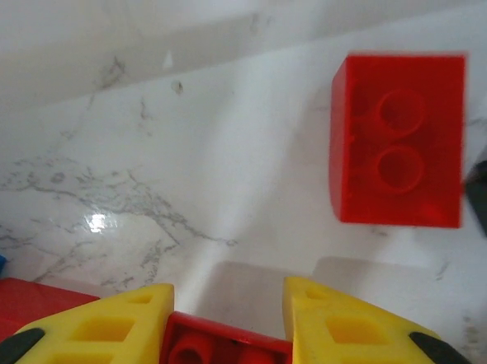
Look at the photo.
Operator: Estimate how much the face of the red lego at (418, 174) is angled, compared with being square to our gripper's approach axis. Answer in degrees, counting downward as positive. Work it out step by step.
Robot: Normal (right, down, forward): x=0.01, y=-0.07, z=-1.00
Fingers: x=-0.04, y=-0.45, z=0.89
Result: -31
